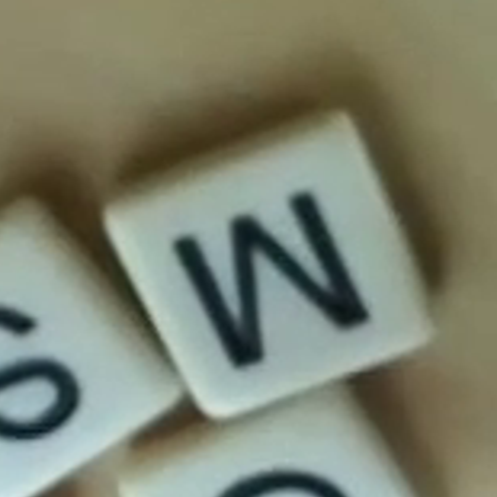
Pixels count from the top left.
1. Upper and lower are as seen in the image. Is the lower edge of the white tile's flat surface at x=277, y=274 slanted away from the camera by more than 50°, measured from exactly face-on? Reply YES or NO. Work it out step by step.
Normal (right, down, forward): x=-0.04, y=0.42, z=-0.90
Result: NO
